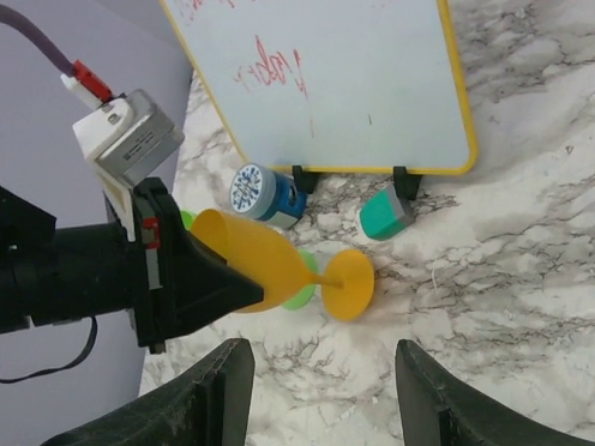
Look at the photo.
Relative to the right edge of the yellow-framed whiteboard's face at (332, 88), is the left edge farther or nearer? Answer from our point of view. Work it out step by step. Normal (right, down, forward): [-0.66, 0.57, -0.49]
Result: farther
